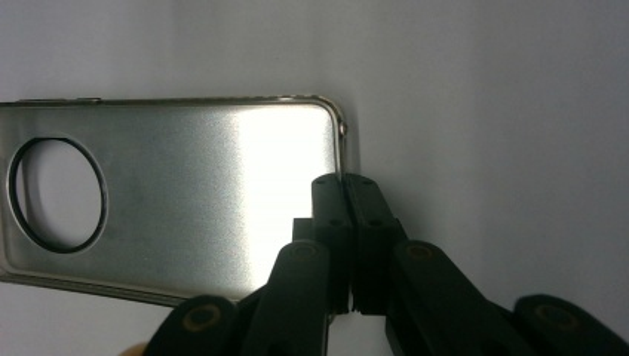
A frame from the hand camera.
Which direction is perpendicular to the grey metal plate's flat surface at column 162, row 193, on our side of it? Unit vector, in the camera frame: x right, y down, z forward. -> (-0.27, 0.15, -0.95)
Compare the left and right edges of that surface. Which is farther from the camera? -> left
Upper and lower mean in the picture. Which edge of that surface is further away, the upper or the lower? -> lower
